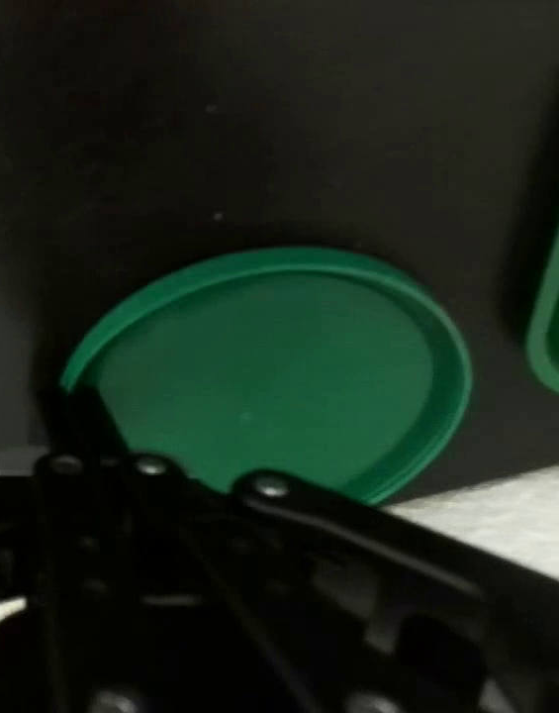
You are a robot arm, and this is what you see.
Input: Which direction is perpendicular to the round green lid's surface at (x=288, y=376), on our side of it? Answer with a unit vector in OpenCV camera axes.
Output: (0.27, 0.65, -0.72)
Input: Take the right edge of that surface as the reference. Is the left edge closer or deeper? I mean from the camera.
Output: closer
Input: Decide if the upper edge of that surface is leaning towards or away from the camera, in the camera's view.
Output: towards
